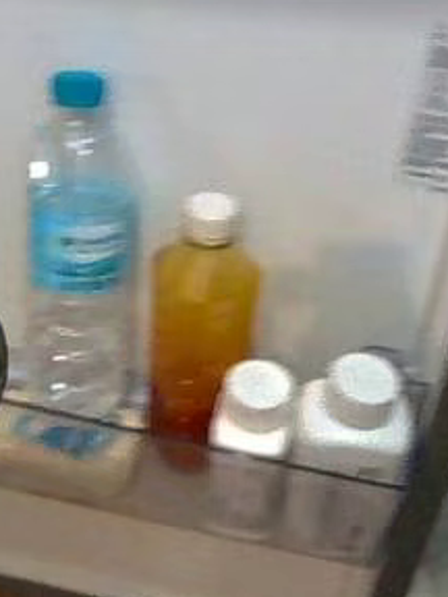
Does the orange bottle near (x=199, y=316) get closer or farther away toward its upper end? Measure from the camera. closer
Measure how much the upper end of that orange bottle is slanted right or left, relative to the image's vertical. right by 10 degrees
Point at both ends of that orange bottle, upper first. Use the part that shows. (x=222, y=193) and (x=177, y=439)
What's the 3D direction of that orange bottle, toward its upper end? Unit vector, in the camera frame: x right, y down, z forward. [0.17, -0.87, -0.47]
